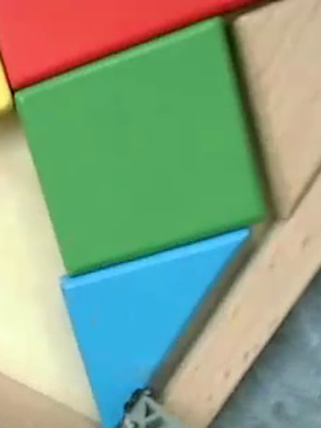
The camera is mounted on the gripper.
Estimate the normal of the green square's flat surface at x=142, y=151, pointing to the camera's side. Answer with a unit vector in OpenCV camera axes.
(0.13, 0.11, -0.99)
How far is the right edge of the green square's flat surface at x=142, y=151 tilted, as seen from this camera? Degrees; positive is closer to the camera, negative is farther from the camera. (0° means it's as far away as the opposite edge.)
-6
